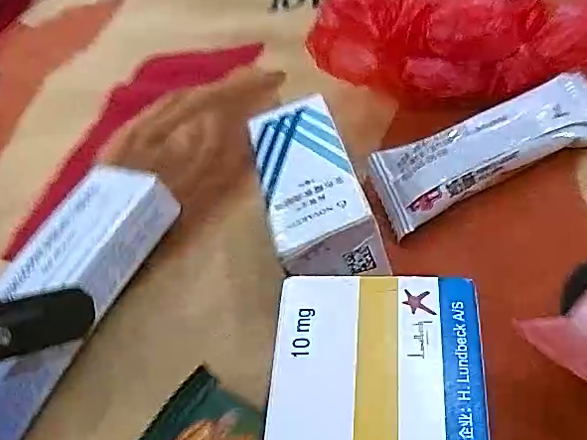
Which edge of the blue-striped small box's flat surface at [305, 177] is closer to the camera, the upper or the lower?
Lower.
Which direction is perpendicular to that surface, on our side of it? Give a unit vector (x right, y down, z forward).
x=-0.35, y=-0.66, z=-0.66
